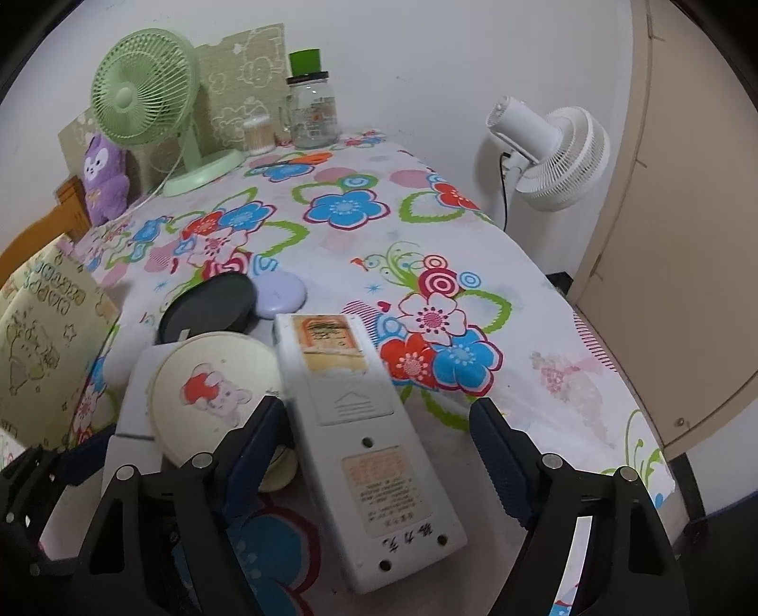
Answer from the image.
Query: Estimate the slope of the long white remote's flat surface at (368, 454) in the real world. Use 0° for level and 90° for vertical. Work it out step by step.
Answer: Normal (right, down, forward): x=0.26, y=-0.73, z=-0.63
Up: x=-0.04, y=-0.69, z=-0.73
Result: 19°
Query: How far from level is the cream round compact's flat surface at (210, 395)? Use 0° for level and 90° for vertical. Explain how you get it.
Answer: Normal (right, down, forward): x=0.27, y=-0.63, z=-0.73
Up: x=-0.04, y=-0.69, z=-0.73
Result: 18°
